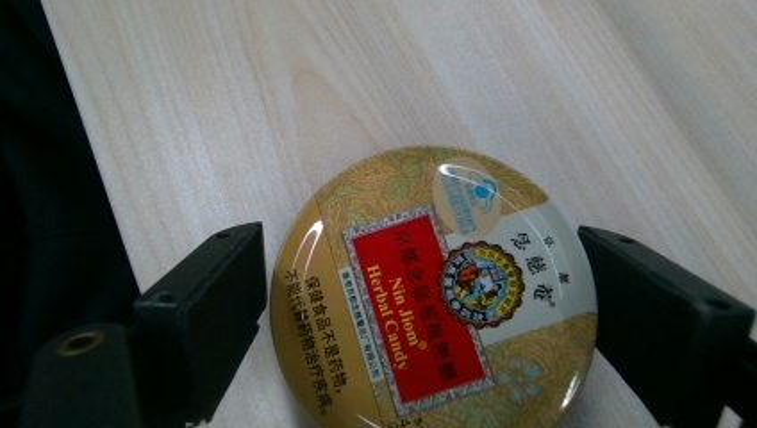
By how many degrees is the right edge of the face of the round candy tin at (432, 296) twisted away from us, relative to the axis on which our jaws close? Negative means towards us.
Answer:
-4
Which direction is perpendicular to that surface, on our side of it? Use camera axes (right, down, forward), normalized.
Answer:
x=-0.05, y=-0.19, z=-0.98
